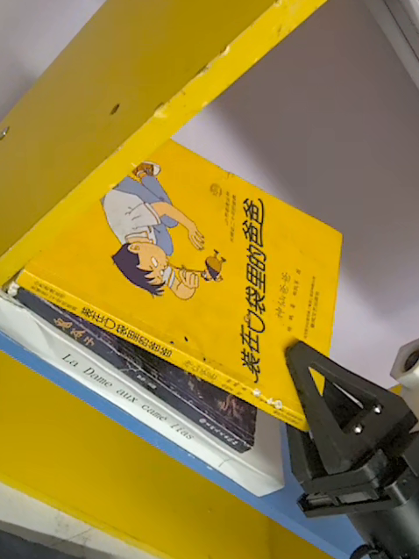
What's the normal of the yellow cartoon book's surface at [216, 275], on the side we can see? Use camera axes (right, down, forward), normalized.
(0.48, -0.48, -0.73)

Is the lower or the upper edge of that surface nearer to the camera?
Lower

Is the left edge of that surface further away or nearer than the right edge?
Nearer

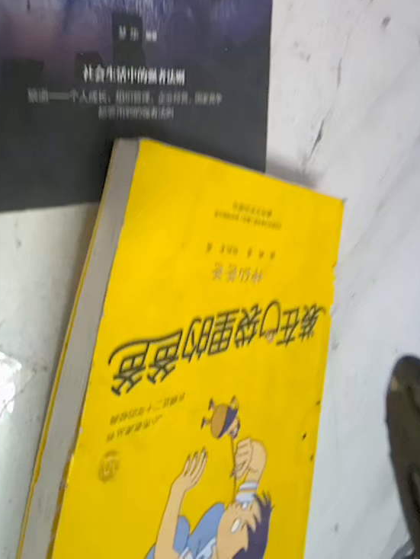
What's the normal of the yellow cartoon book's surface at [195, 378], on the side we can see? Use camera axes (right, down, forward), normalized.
(0.71, 0.26, -0.66)

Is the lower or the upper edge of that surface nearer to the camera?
Upper

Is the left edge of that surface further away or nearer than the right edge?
Nearer

